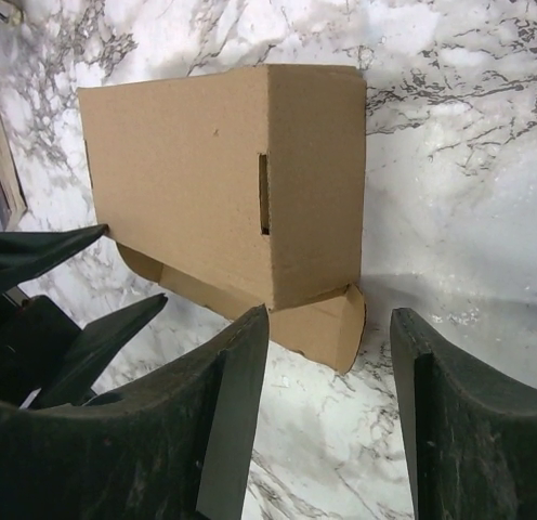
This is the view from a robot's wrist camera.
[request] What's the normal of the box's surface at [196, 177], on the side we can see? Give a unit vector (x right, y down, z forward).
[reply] [-0.77, 0.20, -0.60]
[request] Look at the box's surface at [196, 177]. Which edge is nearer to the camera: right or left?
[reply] right
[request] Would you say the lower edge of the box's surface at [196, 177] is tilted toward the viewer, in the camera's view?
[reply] no
